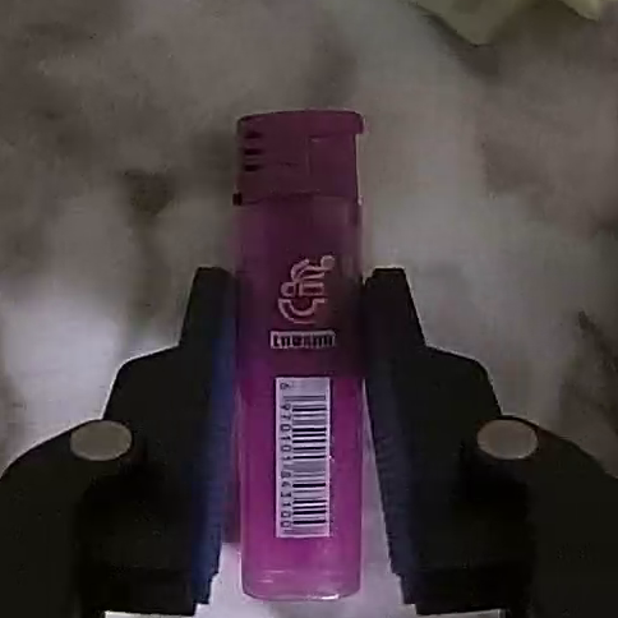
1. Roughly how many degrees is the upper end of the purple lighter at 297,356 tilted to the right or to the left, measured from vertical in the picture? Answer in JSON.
{"direction": "left", "degrees": 1}
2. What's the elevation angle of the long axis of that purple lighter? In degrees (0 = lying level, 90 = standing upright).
4 deg
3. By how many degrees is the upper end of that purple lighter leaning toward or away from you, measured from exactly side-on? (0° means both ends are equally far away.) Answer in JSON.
{"direction": "toward", "degrees": 4}
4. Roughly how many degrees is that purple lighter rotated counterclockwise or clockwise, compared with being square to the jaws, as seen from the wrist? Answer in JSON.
{"direction": "CCW", "degrees": 1}
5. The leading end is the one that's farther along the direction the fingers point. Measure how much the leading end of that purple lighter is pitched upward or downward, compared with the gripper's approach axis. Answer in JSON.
{"direction": "up", "degrees": 59}
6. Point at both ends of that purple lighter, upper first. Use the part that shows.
293,109 and 301,602
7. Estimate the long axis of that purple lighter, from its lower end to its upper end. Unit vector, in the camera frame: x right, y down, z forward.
(-0.02, -1.00, 0.00)
